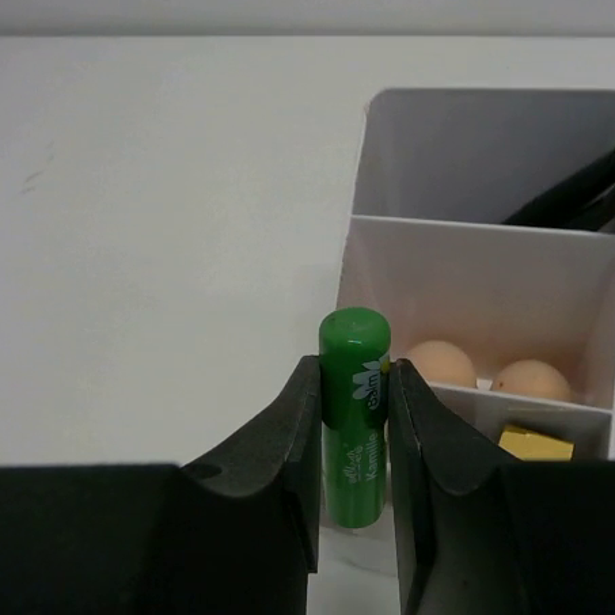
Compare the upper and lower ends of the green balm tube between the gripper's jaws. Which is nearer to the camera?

The upper end.

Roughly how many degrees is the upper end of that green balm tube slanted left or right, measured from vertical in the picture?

0 degrees.

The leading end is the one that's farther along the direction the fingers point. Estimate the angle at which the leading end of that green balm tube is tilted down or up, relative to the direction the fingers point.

63 degrees up.

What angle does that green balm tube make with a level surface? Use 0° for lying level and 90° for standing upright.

57 degrees.

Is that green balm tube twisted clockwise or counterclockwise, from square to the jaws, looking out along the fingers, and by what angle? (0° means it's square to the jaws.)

1 degree clockwise.

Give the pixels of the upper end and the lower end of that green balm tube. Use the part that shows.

351,307 and 351,527

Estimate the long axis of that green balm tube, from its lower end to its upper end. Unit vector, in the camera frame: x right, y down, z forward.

x=-0.03, y=-0.92, z=-0.40

